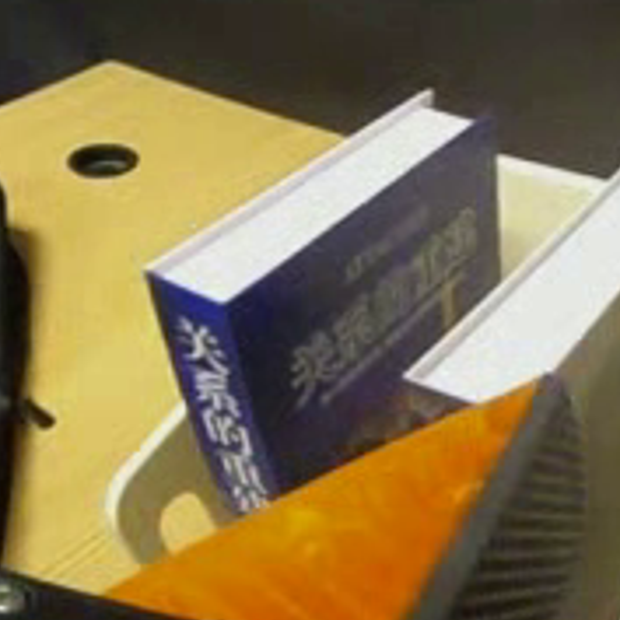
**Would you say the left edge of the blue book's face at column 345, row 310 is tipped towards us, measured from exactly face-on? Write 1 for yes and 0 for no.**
1

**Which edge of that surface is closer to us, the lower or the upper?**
the upper edge

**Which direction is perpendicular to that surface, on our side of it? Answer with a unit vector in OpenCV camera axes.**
(0.78, 0.34, -0.53)

